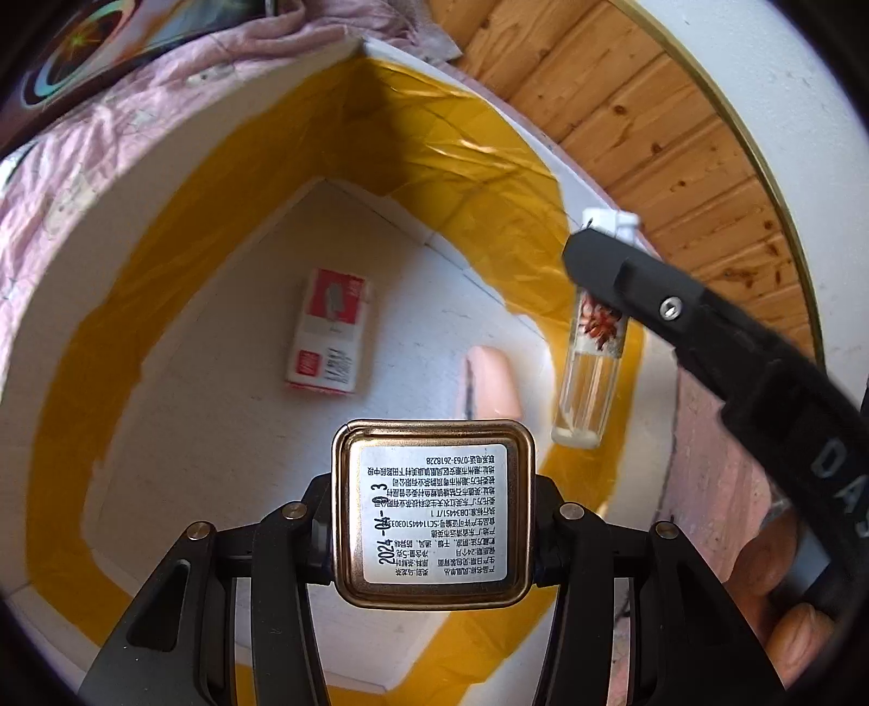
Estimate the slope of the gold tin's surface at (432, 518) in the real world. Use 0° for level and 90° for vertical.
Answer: 21°
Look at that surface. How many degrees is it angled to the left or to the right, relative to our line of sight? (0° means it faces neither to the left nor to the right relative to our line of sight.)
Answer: right by 3°
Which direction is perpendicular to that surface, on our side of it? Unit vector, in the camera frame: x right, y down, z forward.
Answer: x=0.06, y=-0.28, z=-0.96
